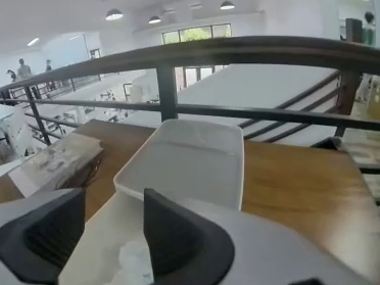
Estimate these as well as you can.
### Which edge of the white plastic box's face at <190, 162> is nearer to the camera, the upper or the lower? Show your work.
Normal (right, down, forward): (0.03, -0.81, -0.59)
Result: Lower.

